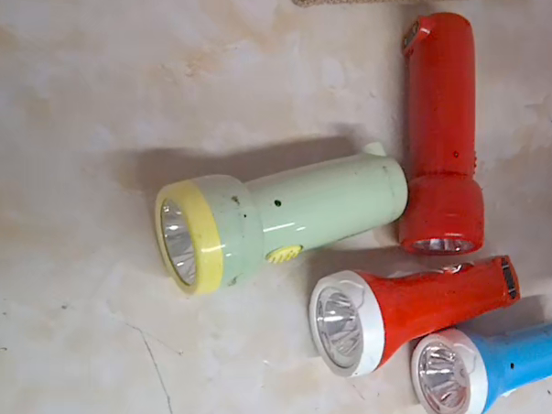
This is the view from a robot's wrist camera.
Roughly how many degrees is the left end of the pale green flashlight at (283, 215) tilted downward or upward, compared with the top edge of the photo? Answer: downward by 16°
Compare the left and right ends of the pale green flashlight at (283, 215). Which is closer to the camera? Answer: the left end
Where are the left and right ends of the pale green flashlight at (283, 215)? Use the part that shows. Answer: (159, 250) and (405, 180)
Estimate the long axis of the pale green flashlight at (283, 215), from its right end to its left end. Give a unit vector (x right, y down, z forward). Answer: (-0.81, 0.21, -0.55)
